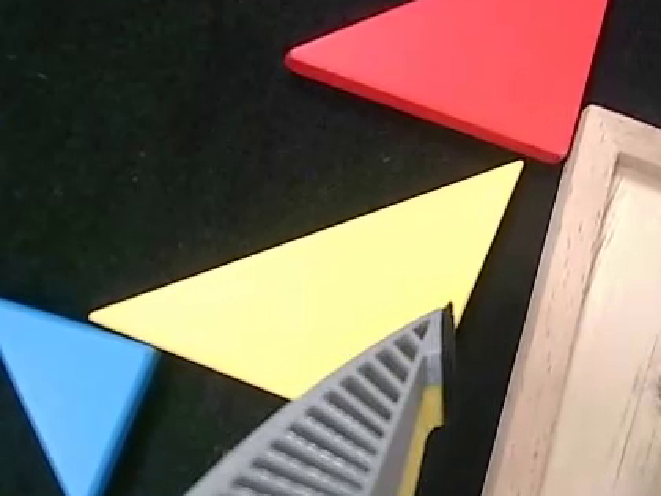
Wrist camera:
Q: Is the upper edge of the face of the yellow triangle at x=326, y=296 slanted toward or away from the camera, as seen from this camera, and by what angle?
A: 2° away
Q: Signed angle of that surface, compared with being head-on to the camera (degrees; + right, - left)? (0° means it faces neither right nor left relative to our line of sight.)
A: 0
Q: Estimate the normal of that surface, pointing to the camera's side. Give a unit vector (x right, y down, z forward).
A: (0.01, -0.09, -1.00)
